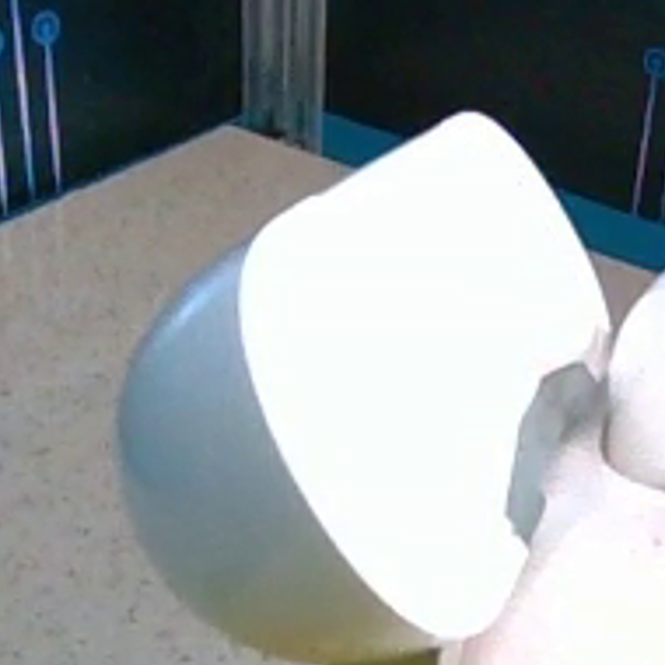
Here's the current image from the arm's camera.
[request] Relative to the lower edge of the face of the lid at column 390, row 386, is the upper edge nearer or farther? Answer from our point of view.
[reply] Farther
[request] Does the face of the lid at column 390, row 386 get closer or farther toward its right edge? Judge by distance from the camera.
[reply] Farther
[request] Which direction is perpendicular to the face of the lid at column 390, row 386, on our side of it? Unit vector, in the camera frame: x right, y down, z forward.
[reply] (0.80, -0.42, -0.42)
